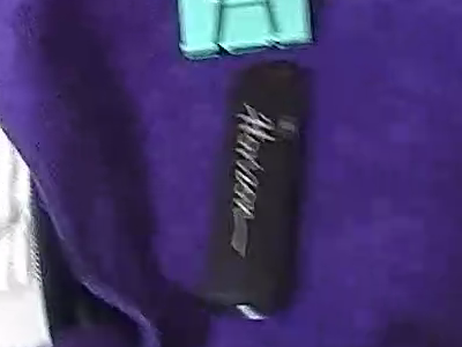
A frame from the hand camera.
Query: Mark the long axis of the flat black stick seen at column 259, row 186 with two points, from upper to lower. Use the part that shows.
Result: column 270, row 57 and column 251, row 316
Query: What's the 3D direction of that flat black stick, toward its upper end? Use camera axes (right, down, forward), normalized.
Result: (0.08, -0.84, 0.53)
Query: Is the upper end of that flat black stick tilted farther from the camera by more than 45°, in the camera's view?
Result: no
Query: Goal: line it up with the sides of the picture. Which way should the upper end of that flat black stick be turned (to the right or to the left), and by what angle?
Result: turn it 4° left
